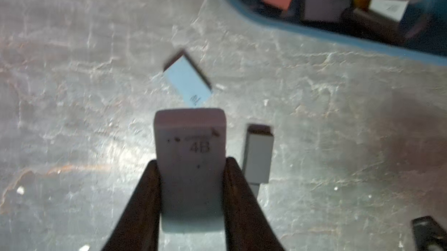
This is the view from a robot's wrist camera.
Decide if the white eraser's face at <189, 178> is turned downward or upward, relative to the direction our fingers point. Up.
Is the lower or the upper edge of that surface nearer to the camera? Upper.
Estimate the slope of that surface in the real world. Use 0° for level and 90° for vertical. 11°.
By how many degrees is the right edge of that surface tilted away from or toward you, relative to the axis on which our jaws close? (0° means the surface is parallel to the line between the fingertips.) Away by 1°.
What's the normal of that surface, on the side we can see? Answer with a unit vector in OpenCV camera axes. (0.12, 0.52, -0.84)
